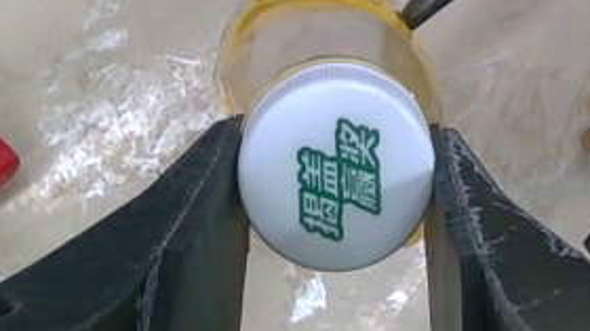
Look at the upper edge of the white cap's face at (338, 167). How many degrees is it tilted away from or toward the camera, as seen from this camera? toward the camera by 13 deg
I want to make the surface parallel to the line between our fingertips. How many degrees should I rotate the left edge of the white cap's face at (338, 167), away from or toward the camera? turn it away from the camera by 4 deg
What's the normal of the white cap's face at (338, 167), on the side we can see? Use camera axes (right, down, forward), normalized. x=-0.02, y=0.22, z=-0.98
